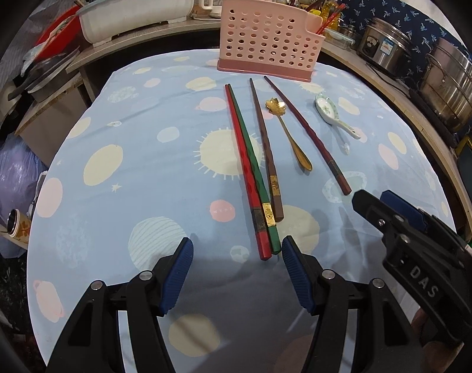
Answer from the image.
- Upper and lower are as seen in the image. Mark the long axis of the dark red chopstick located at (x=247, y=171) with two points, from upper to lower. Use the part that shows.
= (x=225, y=84) and (x=267, y=260)
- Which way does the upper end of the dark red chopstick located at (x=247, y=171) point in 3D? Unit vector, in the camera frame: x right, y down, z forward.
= x=-0.15, y=-0.84, z=0.52
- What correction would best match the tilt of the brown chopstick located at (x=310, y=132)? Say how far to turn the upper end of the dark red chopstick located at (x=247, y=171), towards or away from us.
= turn it towards us by 2 deg
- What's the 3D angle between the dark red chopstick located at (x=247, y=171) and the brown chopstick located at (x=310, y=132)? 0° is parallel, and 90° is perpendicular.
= 6 deg
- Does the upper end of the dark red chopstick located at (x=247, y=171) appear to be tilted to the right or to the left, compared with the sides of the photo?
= left
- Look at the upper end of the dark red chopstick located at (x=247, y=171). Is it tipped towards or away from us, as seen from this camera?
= away
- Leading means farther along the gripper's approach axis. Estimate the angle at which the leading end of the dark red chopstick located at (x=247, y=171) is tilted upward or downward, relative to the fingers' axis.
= up by 44 deg
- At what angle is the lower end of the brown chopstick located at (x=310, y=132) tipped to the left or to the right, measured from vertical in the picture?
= right by 36 deg
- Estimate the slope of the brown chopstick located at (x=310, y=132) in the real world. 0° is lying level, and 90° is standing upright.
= 1 deg
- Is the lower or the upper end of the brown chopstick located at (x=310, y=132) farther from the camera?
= upper
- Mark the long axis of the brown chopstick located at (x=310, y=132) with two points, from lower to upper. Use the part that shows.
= (x=348, y=194) and (x=264, y=76)
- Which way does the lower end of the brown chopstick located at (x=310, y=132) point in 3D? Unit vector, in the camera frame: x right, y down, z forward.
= x=0.25, y=0.83, z=-0.50
